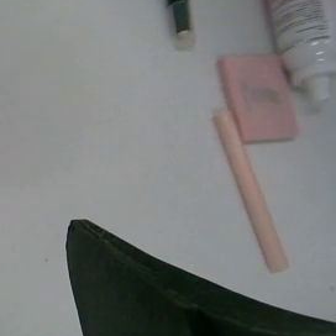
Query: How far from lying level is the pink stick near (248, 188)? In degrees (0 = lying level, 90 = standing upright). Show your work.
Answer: Ends: lower (279, 271); upper (220, 110)
Axis, upper to lower (right, down, forward): x=0.30, y=0.95, z=-0.05
Up: x=0.52, y=-0.23, z=-0.82
Result: 1°.
